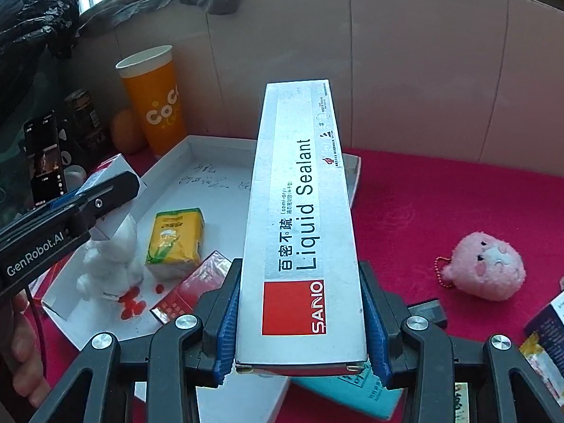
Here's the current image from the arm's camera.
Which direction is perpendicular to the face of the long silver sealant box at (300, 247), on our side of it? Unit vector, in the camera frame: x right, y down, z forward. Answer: x=-0.14, y=-0.61, z=-0.78
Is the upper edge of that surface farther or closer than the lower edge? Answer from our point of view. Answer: farther
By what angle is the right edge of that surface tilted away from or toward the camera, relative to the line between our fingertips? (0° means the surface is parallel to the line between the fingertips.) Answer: 6 degrees toward
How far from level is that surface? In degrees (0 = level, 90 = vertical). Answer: 7 degrees
